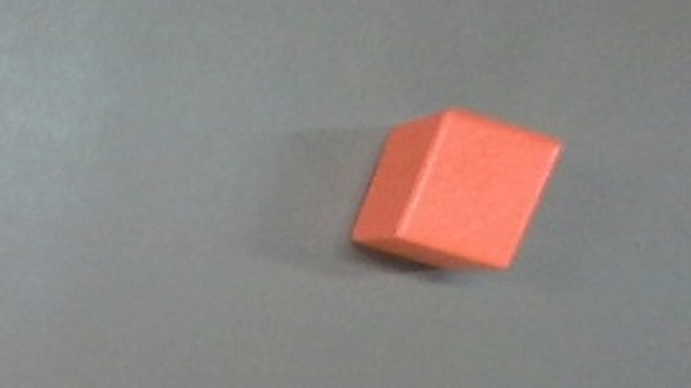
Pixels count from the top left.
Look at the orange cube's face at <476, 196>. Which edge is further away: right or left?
Right

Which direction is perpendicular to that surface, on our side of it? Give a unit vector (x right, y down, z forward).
[0.35, -0.02, -0.94]

